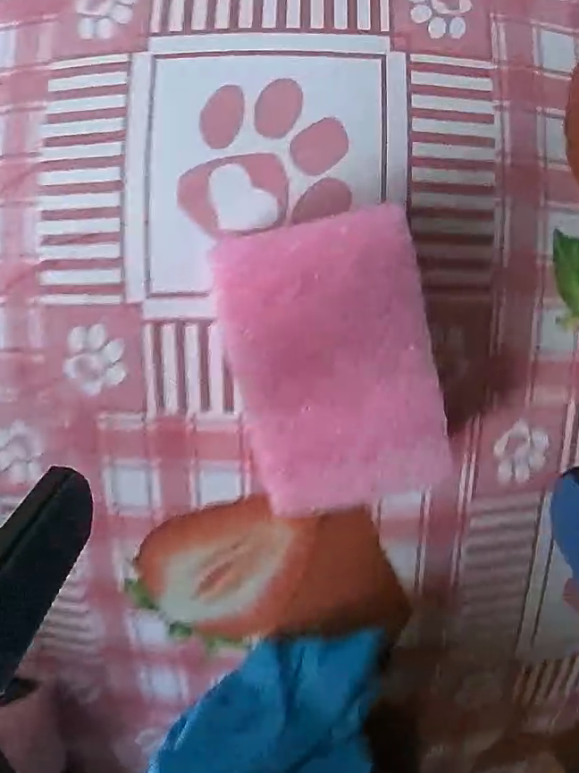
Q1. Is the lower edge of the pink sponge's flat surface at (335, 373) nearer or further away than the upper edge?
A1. Further away

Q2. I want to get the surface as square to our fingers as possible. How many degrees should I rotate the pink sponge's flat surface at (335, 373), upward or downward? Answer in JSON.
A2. {"turn": "down", "degrees": 4}

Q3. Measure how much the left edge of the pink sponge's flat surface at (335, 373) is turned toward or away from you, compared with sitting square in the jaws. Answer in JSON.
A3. {"direction": "away", "degrees": 1}

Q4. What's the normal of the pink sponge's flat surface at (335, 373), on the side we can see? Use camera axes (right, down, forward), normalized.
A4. [-0.06, 0.33, -0.94]

